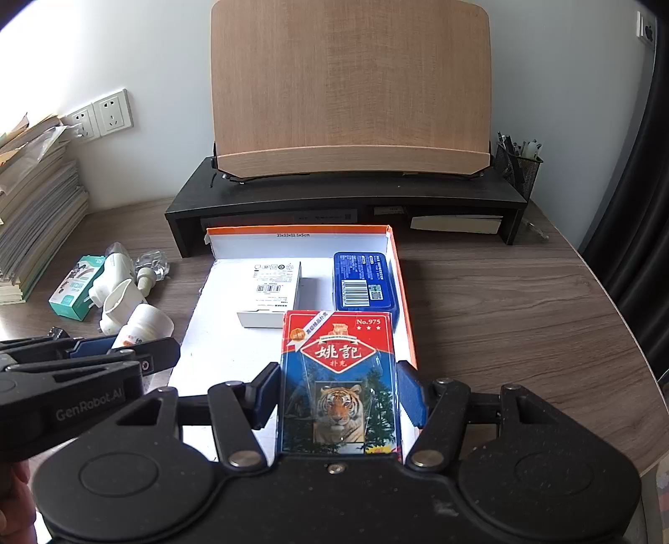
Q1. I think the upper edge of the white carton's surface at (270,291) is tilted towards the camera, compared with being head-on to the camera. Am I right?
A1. No.

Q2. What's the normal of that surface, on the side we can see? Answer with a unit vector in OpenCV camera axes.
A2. (-0.01, -0.73, -0.69)

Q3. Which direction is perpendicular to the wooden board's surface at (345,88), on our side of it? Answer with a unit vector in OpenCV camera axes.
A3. (0.03, 0.45, -0.89)

